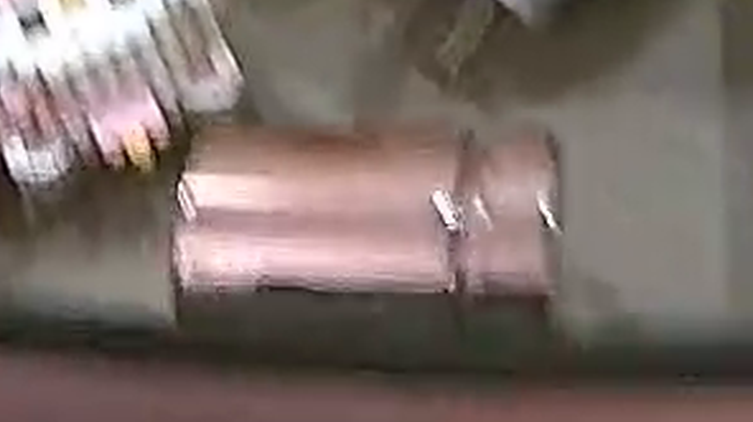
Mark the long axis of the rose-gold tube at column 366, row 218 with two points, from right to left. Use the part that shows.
column 561, row 221 and column 170, row 211
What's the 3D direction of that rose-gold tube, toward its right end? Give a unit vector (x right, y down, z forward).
[0.99, 0.03, -0.15]
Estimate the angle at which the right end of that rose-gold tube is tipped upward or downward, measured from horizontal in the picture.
1 degree down
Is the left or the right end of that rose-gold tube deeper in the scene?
left
